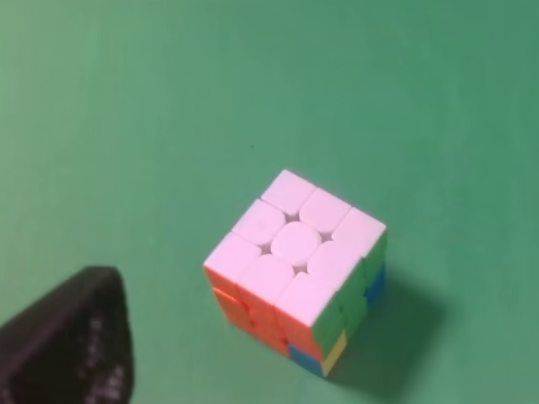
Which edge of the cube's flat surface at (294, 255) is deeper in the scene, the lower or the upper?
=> upper
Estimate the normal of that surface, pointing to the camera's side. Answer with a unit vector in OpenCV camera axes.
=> x=-0.13, y=-0.55, z=-0.82
